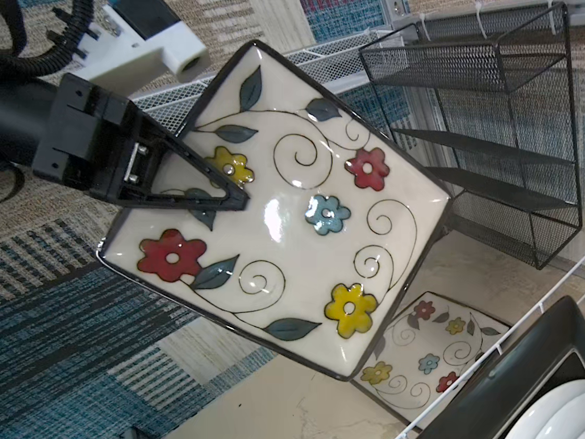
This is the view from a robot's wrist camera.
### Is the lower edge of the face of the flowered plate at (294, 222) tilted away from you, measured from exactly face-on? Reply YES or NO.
NO

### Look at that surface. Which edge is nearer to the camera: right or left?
right

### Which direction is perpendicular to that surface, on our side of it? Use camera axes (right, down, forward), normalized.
x=-0.15, y=-0.17, z=-0.97

